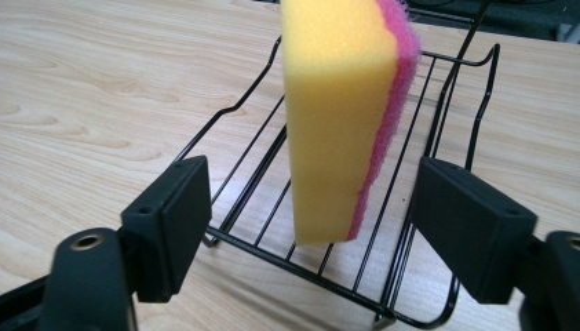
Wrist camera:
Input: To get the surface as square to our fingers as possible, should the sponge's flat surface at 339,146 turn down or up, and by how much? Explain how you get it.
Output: Normal (right, down, forward): x=-0.03, y=0.82, z=-0.57
Fingers: x=-0.01, y=-0.31, z=0.95
Result: turn it 37 degrees up
